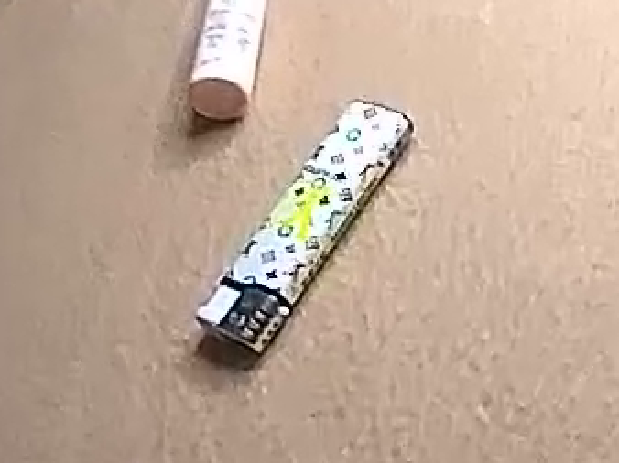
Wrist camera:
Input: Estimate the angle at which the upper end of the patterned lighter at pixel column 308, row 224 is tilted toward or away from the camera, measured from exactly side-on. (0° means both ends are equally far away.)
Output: Away by 17°.
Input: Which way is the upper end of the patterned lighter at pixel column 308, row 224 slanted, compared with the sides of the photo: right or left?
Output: Right.
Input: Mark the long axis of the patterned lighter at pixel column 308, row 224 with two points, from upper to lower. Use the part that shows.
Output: column 394, row 106 and column 223, row 343
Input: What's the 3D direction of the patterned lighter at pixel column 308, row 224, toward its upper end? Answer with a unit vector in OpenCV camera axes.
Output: x=0.56, y=-0.78, z=0.29
